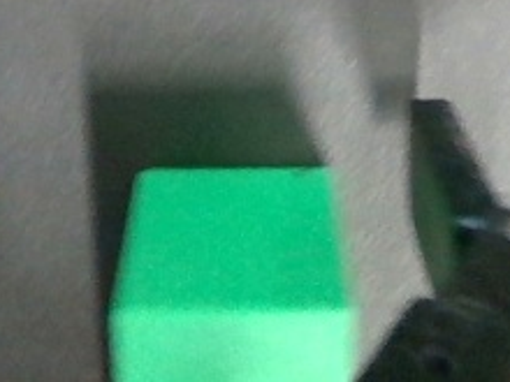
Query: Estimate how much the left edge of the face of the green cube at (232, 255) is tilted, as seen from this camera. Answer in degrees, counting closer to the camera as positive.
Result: 0
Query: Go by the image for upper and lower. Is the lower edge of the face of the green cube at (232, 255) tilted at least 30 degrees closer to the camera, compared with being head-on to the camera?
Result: yes
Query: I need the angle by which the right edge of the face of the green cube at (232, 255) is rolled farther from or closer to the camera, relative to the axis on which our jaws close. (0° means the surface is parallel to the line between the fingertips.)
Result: farther by 2 degrees
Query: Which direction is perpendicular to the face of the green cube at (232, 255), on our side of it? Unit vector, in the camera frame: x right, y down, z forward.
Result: [0.01, -0.83, -0.56]
